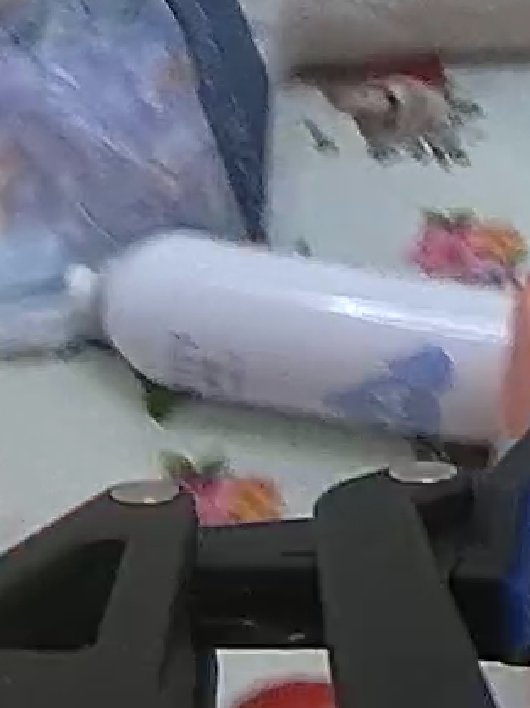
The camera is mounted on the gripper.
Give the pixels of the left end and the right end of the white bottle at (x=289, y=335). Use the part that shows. (x=71, y=283) and (x=511, y=380)
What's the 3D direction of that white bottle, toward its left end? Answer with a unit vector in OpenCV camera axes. [-0.96, -0.19, 0.20]
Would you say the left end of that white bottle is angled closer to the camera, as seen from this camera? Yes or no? no
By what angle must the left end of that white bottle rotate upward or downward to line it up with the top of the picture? turn it downward by 13°
